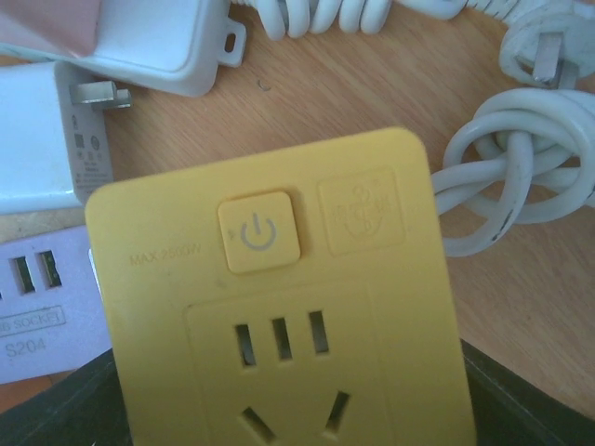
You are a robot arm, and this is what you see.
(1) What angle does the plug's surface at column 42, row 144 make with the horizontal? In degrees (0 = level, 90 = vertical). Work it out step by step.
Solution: Normal (right, down, forward): x=0.00, y=0.12, z=-0.99
Up: x=-0.01, y=0.13, z=-0.99
Result: 1 degree
